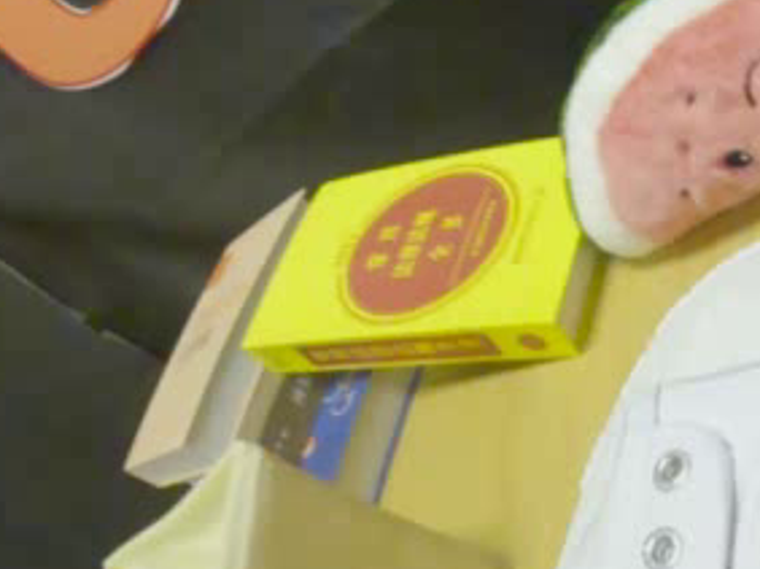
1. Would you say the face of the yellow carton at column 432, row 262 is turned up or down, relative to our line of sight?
up
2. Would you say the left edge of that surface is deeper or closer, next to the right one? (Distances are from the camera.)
deeper
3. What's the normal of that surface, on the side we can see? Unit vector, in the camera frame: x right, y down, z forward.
(-0.58, -0.53, -0.61)
